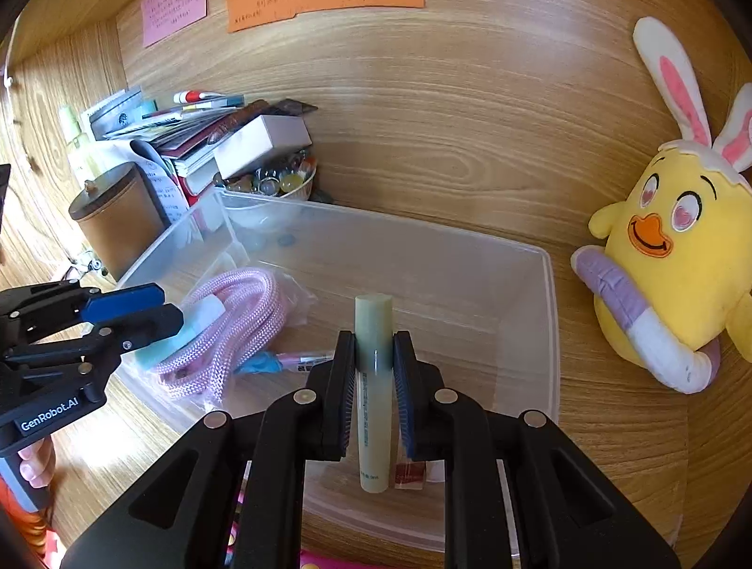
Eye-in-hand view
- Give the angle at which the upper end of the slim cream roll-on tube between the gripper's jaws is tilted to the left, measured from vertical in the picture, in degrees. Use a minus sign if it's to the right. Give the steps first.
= Ends: upper [376, 294]; lower [374, 492]
Result: -1
